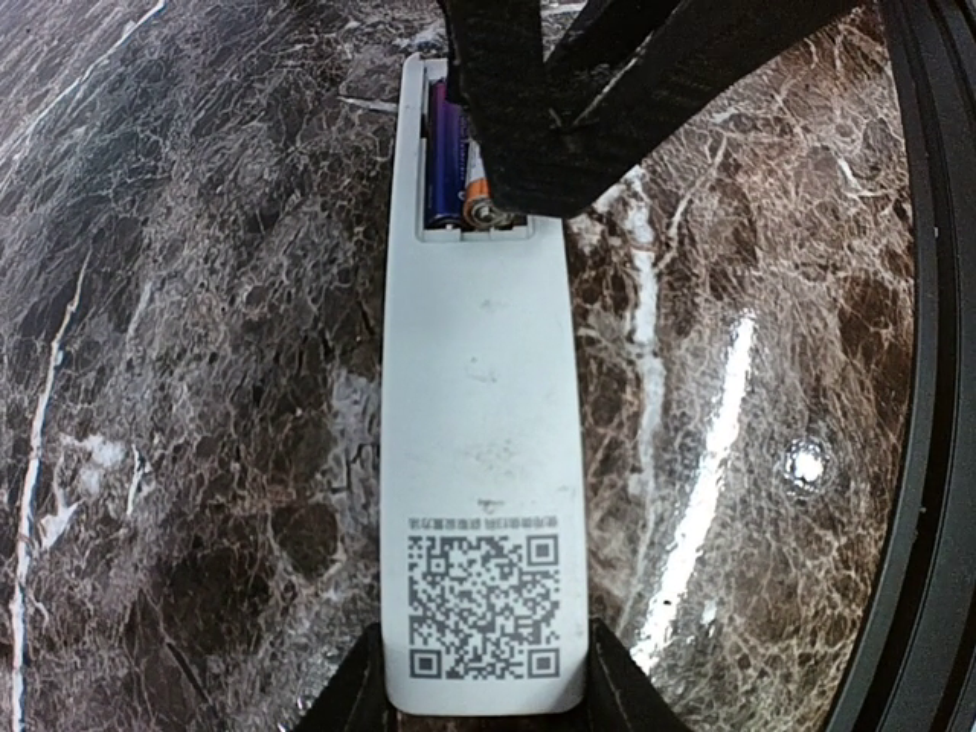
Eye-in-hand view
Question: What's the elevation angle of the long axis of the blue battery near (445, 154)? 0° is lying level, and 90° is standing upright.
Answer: 1 deg

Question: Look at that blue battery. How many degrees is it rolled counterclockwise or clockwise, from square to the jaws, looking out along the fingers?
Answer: 2 deg counterclockwise

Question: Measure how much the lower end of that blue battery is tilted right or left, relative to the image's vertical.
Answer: 1 deg right

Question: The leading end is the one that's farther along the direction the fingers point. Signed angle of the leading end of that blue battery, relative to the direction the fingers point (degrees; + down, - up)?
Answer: -48

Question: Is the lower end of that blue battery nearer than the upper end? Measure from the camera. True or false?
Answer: true

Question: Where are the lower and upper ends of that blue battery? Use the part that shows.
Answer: (446, 227) and (445, 81)

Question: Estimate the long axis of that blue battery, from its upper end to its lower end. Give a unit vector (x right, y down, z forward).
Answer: [0.05, 0.95, -0.32]

